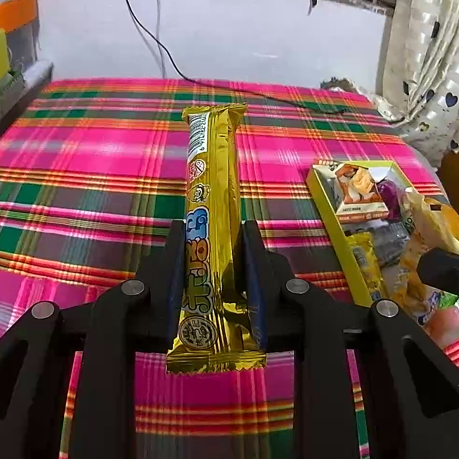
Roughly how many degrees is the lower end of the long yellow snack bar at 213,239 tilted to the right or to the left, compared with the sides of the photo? 1 degree to the right
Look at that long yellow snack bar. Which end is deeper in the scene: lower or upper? the upper end
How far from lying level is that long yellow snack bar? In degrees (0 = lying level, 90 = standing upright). 17 degrees
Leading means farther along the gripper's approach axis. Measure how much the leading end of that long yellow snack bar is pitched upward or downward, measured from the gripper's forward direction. 40 degrees upward
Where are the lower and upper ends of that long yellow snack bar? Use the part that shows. 215,373 and 210,104
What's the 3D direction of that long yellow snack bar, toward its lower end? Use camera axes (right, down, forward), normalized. [0.04, 0.94, -0.34]
